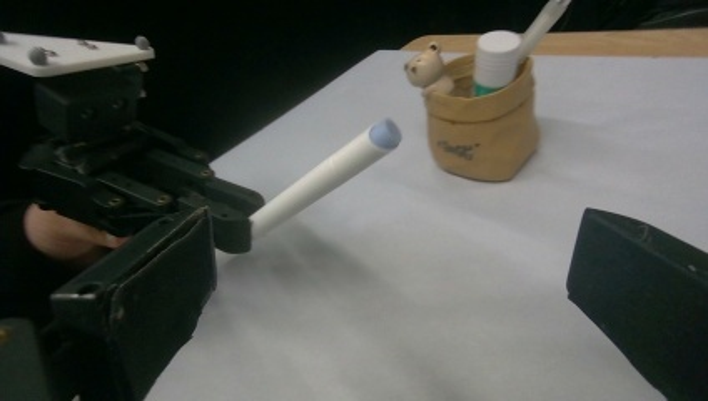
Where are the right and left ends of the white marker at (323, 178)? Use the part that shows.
(396, 127) and (249, 231)

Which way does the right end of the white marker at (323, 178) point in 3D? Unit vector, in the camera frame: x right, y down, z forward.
[0.70, -0.43, -0.57]

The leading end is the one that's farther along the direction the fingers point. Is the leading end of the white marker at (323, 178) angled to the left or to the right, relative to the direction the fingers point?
to the left

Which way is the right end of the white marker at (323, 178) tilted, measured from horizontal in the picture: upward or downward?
upward

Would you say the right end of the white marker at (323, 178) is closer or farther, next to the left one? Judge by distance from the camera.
closer

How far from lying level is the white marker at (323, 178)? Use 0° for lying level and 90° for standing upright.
23°

